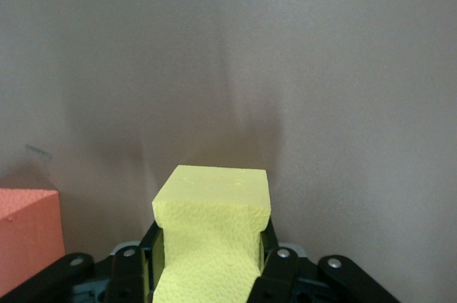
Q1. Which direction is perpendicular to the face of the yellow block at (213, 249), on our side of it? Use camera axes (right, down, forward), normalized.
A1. x=-0.05, y=0.21, z=-0.98

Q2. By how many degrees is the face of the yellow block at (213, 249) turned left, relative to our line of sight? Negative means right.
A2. 6

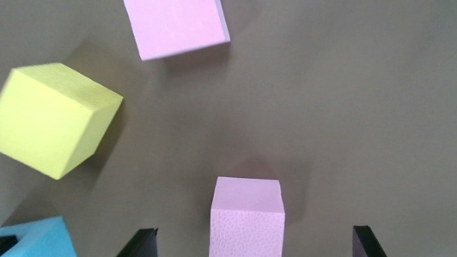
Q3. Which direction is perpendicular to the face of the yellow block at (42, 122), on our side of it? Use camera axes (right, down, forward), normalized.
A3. x=0.00, y=0.25, z=-0.97

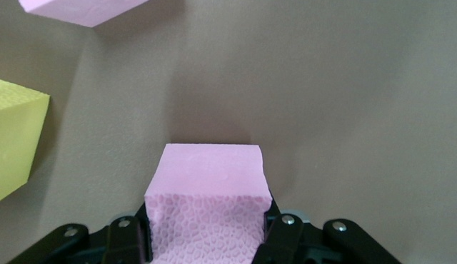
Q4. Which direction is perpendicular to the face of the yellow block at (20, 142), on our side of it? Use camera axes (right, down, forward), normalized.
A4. x=0.95, y=0.29, z=0.13

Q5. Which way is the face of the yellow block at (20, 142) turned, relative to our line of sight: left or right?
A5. right

